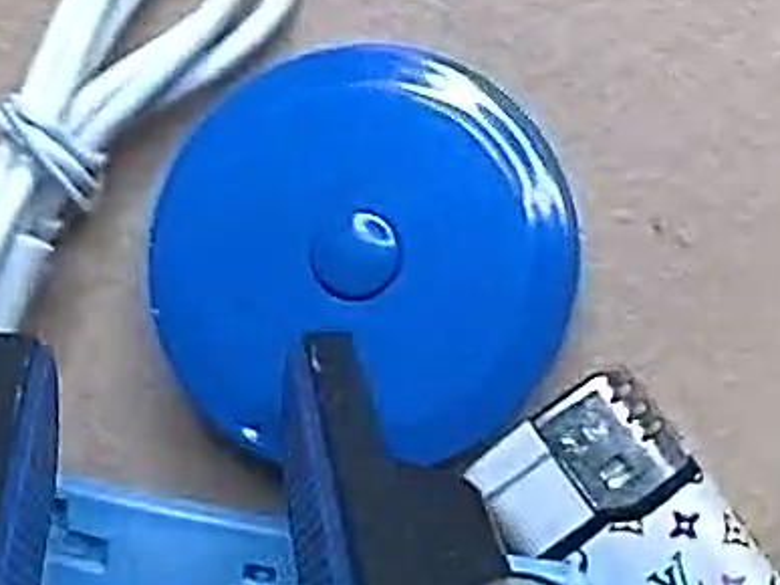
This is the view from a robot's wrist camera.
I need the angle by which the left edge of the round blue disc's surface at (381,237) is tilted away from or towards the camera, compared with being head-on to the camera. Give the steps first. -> Normal (right, down, forward): x=-0.11, y=-0.09, z=-0.99
Result: Away by 7°
